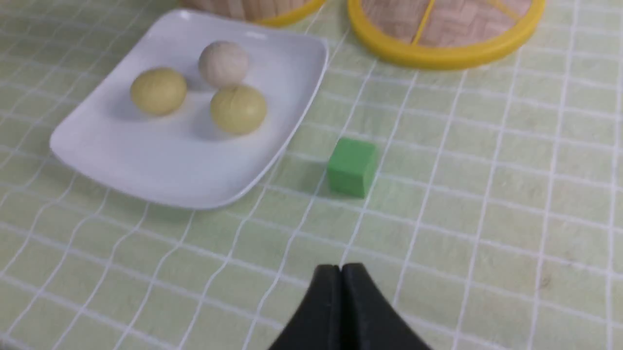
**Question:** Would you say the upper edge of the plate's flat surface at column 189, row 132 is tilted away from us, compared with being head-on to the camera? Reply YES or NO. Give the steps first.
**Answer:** Normal (right, down, forward): x=-0.11, y=-0.54, z=-0.84
Result: YES

